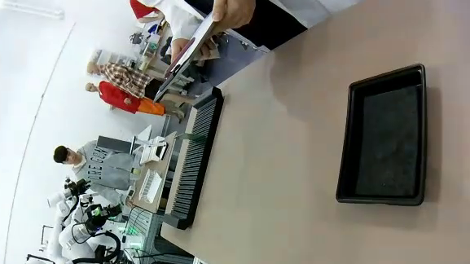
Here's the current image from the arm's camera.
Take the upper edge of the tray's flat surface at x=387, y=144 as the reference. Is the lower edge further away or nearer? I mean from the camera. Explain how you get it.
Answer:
Normal (right, down, forward): x=-0.86, y=-0.33, z=-0.39
Result: Nearer
